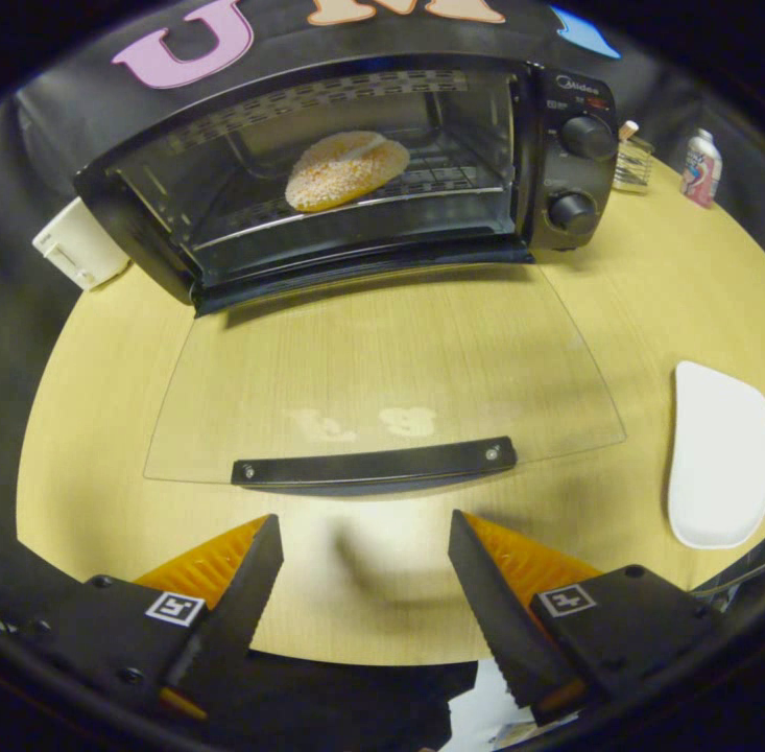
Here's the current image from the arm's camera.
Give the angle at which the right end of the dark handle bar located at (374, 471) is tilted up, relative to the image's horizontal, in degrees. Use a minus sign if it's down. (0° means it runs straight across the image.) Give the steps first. Ends: right (517, 454); left (230, 478)
Result: 5
